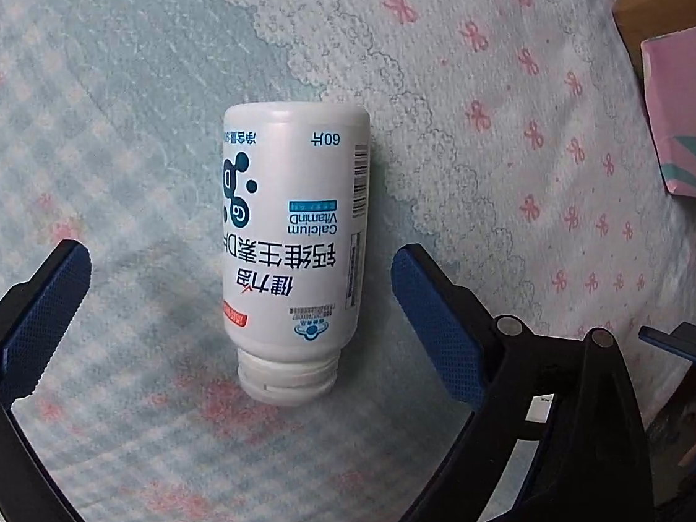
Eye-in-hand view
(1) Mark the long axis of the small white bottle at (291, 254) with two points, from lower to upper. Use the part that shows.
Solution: (272, 405) and (304, 101)
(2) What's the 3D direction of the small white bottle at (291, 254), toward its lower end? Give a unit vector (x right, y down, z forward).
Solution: (-0.12, 0.94, 0.33)
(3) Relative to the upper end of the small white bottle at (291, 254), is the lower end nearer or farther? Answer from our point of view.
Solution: Farther.
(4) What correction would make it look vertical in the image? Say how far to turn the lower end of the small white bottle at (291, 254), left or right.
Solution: Turn it 6° right.
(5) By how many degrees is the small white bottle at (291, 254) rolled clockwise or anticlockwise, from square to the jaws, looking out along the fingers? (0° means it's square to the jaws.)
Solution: 3° clockwise.
